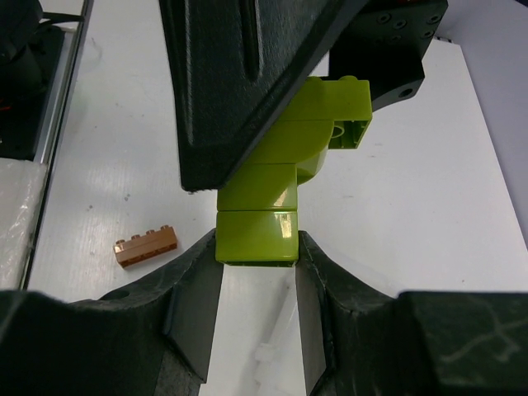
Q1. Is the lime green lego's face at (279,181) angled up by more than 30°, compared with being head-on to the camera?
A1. nope

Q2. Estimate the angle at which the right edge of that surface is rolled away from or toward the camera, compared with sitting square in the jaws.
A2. 1° away from the camera

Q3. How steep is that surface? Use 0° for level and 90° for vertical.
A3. 17°

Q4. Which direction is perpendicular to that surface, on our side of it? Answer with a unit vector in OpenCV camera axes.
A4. x=-0.01, y=-0.21, z=-0.98

